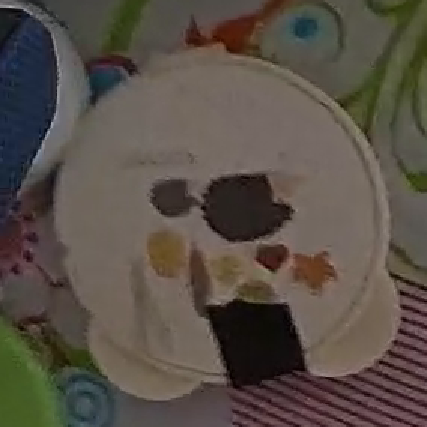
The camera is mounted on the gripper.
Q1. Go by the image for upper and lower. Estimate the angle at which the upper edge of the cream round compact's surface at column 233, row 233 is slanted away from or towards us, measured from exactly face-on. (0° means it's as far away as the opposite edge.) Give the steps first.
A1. Normal (right, down, forward): [-0.27, 0.01, -0.96]
Result: towards by 2°

